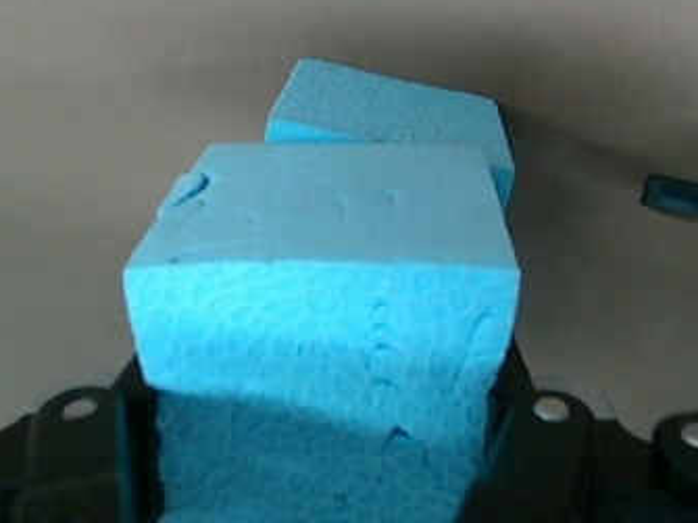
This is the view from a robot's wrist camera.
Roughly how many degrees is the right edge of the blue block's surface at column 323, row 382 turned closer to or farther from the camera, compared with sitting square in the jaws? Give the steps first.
Normal (right, down, forward): [-0.02, 0.43, -0.90]
Line between the fingertips: [1.00, -0.01, -0.05]
Result: 2° farther.
